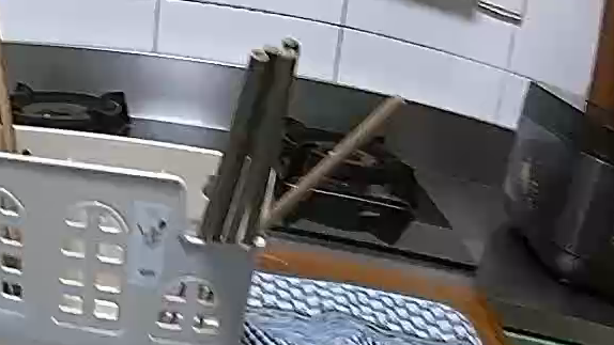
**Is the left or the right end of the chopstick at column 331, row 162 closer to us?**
Right.

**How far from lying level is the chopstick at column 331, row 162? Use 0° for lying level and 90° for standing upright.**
56°.

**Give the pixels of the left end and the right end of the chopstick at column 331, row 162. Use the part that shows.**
column 260, row 227 and column 400, row 96

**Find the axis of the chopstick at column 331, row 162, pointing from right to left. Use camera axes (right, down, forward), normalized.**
x=-0.66, y=0.62, z=0.43

